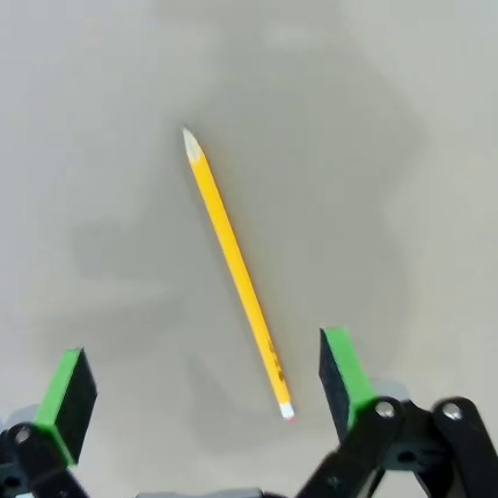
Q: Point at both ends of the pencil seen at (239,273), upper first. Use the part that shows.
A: (184,127) and (291,419)
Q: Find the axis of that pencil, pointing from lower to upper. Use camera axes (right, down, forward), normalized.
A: (-0.31, -0.87, -0.39)
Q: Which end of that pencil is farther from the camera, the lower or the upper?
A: the lower end
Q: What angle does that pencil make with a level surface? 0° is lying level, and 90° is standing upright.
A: 1 degree
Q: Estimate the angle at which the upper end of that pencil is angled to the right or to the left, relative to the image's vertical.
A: 20 degrees to the left
